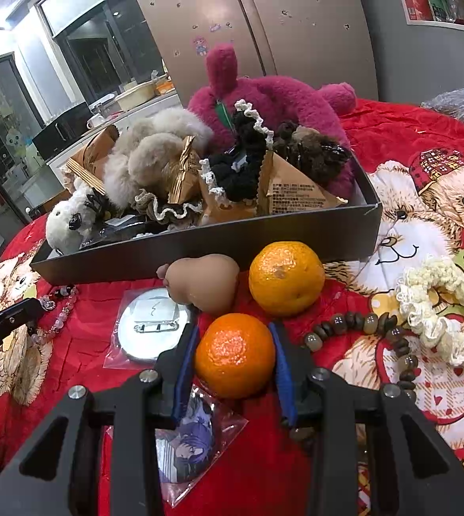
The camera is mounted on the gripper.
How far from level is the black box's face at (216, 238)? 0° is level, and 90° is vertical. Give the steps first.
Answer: Normal (right, down, forward): [-0.12, 0.77, -0.63]
Up: [-0.30, -0.63, -0.72]
Result: 90°.
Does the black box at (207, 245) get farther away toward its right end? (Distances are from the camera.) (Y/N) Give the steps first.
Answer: Ends: right (384, 224); left (32, 276)
Axis, left to right (right, down, forward): [0.94, -0.11, -0.31]
Result: N
